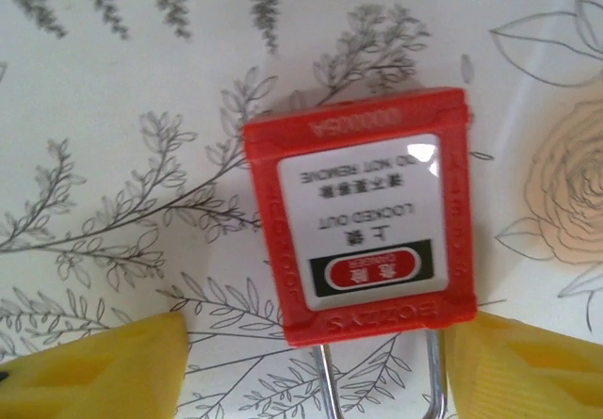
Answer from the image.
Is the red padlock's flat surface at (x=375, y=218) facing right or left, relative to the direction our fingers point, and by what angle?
Right by 1 degree
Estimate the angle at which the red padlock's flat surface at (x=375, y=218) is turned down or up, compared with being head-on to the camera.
Down by 23 degrees
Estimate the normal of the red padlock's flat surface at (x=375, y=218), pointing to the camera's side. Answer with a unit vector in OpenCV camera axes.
x=0.00, y=0.36, z=-0.93
